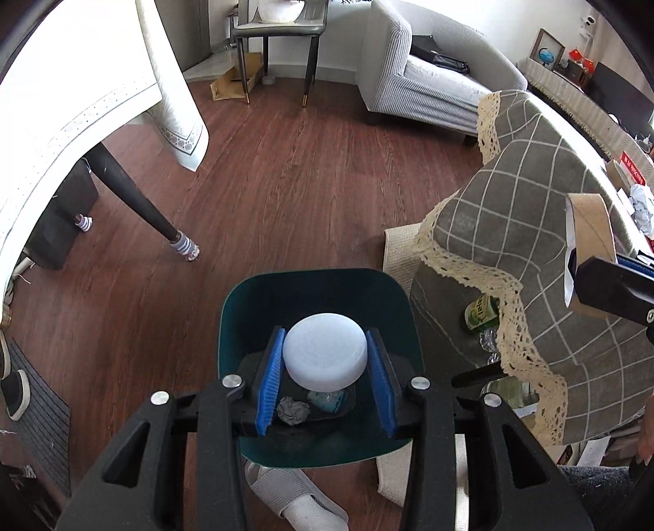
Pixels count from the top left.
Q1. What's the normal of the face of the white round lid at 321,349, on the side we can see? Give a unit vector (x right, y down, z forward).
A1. (0.00, -0.69, -0.72)

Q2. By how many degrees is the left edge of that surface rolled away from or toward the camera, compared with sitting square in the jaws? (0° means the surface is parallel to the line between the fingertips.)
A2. away by 1°

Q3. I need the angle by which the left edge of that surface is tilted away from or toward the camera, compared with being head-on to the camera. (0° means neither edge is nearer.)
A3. away by 1°

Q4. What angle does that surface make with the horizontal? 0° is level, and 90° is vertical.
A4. 16°

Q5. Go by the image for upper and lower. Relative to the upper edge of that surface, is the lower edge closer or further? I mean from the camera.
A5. closer

